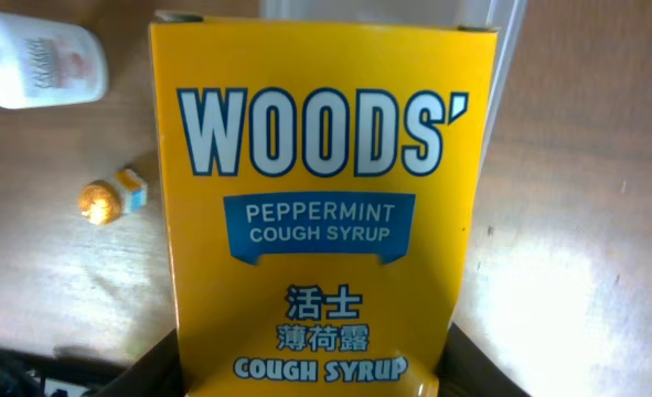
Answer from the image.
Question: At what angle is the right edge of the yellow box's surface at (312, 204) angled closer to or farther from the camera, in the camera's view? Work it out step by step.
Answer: Normal (right, down, forward): (0.09, 0.21, -0.97)
Result: Farther from the camera by 3 degrees.

